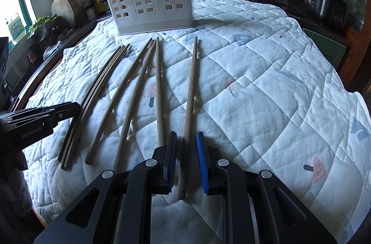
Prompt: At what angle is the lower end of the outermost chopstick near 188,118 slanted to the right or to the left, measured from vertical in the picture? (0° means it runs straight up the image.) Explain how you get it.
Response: Ends: lower 180,199; upper 196,36
Result: 6° to the left

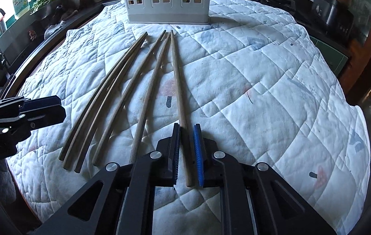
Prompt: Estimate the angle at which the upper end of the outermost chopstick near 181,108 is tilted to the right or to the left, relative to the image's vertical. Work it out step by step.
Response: Ends: upper 171,30; lower 192,186
Result: 8° to the left

